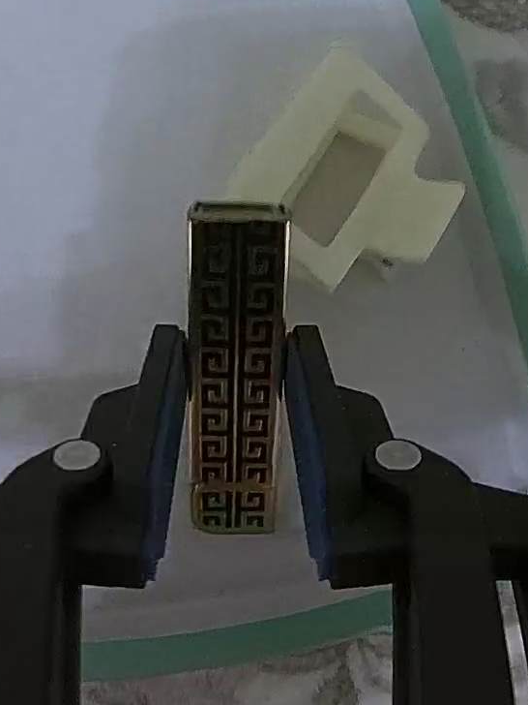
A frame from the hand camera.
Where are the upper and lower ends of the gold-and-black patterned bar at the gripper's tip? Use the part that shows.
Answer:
(235, 202) and (234, 533)
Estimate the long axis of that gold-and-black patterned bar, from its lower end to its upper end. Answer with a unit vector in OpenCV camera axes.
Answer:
(0.01, -0.93, -0.36)
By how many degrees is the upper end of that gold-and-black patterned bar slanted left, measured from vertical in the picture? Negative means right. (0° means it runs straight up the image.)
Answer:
0
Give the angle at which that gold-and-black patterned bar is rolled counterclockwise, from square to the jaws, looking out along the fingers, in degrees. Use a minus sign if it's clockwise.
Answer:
0
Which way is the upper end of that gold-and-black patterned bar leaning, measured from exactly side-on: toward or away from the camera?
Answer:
Toward
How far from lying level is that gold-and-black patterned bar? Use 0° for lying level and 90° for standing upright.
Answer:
22°
